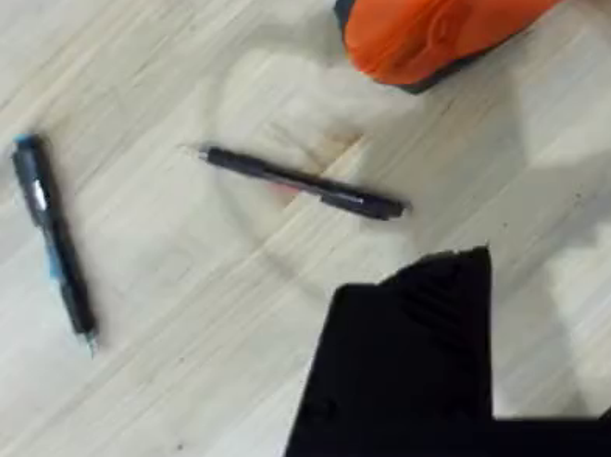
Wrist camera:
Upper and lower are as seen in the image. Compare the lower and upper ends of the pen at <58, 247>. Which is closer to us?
upper
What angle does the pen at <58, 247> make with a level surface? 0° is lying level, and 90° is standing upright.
1°
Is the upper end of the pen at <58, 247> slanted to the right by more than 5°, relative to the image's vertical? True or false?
false
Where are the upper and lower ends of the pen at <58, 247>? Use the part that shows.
<20, 136> and <94, 353>
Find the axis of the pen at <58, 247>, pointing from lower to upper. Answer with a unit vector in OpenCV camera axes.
[-0.21, -0.96, -0.19]
